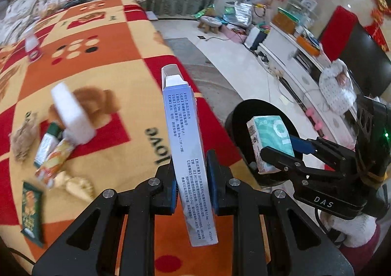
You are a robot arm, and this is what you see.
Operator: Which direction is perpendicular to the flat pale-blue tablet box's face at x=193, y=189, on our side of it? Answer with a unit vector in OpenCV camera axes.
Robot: x=0.01, y=-0.01, z=-1.00
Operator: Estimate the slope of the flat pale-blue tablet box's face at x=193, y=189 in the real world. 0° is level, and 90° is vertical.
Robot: 30 degrees
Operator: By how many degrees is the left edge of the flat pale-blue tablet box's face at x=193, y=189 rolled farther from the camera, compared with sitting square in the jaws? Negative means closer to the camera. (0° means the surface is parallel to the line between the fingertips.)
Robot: 1
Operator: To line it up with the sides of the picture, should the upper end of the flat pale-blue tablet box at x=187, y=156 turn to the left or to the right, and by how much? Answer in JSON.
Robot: {"turn": "right", "degrees": 10}
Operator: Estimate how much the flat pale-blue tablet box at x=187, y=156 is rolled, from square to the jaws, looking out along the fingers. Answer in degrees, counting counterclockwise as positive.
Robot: 10
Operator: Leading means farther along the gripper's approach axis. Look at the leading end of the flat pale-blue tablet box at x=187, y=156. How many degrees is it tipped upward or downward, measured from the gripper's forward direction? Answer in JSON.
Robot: {"direction": "up", "degrees": 67}
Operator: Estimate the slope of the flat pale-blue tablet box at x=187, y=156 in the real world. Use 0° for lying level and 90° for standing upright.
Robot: 24 degrees
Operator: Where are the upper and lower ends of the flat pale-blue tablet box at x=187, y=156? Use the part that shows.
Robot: x=173, y=64 and x=204, y=246
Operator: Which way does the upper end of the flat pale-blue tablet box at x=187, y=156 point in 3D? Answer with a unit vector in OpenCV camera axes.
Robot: x=-0.16, y=-0.99, z=0.00
